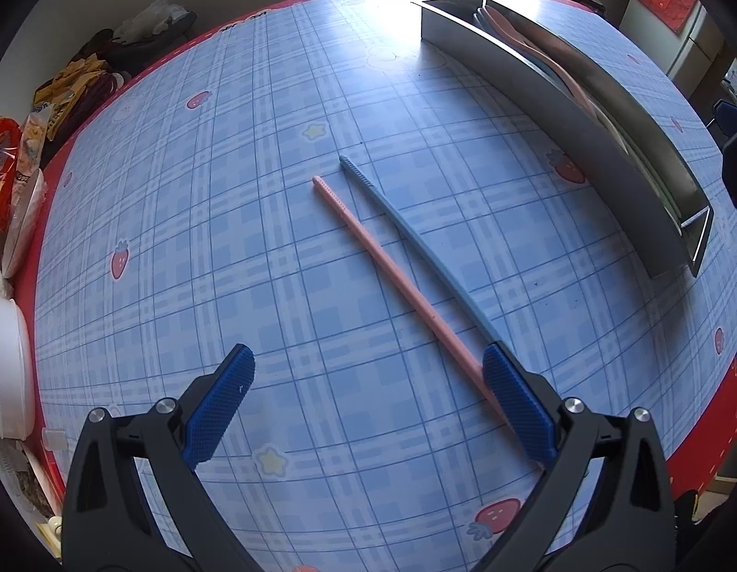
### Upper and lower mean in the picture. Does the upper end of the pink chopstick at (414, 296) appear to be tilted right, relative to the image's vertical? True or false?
false

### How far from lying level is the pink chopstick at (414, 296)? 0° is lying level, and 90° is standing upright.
0°

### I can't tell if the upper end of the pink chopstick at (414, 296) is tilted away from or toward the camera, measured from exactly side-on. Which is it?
away from the camera

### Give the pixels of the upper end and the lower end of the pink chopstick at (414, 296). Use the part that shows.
(313, 176) and (510, 418)

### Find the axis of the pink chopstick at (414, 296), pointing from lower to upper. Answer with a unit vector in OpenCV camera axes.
x=-0.60, y=-0.76, z=0.24

